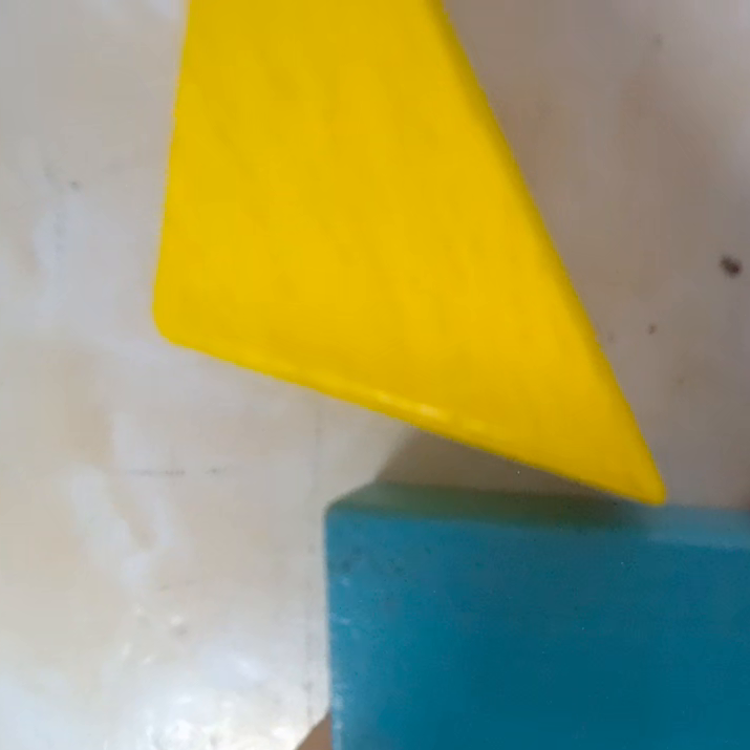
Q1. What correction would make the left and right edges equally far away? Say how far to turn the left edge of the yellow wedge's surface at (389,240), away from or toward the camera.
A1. turn it 18 deg toward the camera

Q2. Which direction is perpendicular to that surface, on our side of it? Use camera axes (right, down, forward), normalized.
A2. x=-0.34, y=0.04, z=-0.94

